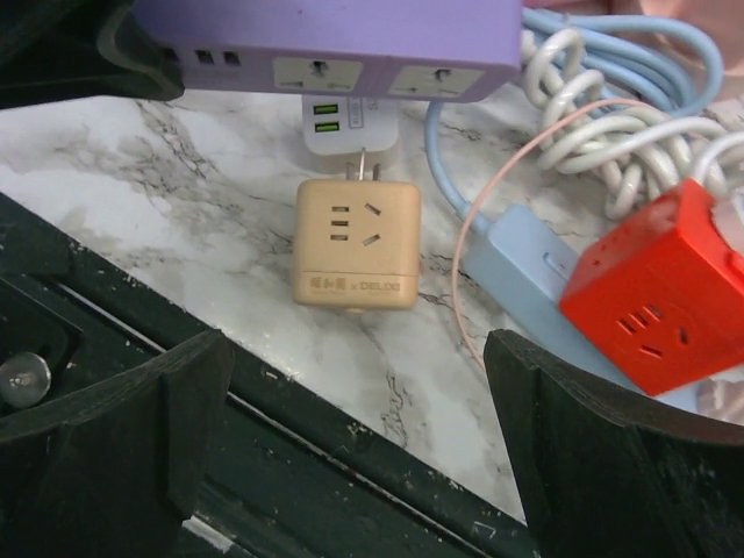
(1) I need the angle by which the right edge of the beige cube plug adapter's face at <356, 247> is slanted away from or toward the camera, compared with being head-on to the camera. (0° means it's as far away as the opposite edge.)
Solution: toward by 3 degrees
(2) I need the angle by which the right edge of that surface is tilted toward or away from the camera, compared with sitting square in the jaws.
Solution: toward by 1 degree
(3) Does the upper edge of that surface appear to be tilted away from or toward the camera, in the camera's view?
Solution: away
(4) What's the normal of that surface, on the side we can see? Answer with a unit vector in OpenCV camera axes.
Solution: [-0.02, -0.09, -1.00]
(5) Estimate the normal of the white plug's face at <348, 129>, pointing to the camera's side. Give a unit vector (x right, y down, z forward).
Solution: [-0.05, -0.05, -1.00]
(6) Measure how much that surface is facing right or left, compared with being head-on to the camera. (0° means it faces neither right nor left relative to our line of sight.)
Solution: left by 6 degrees
